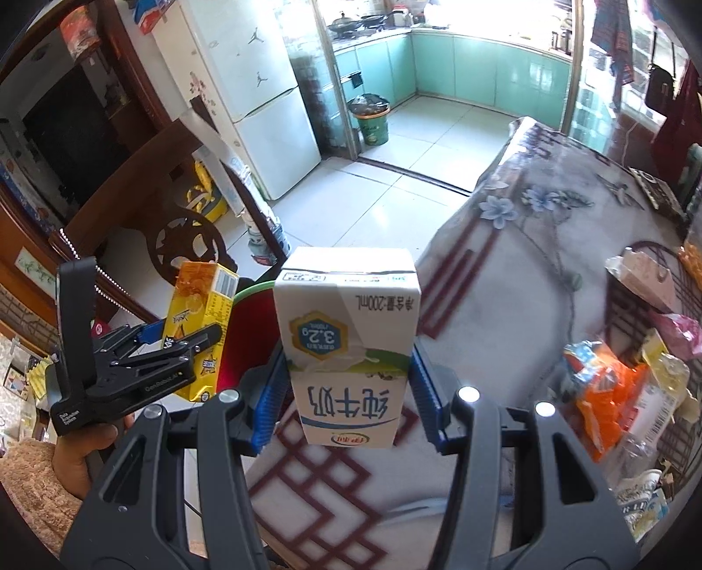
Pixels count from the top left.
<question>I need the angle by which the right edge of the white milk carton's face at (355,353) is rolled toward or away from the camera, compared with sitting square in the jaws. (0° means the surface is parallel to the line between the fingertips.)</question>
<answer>Toward by 4 degrees</answer>
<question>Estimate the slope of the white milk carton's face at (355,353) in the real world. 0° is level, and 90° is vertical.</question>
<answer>54 degrees</answer>
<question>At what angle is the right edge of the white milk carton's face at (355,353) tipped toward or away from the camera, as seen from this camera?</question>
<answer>Toward by 4 degrees</answer>
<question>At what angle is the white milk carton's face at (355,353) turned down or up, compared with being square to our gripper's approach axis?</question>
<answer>Down by 7 degrees</answer>
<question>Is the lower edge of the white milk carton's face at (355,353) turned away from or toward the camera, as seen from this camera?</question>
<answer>Away</answer>
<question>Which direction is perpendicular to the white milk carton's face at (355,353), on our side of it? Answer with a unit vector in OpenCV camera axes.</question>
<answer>(-0.07, 0.40, -0.91)</answer>
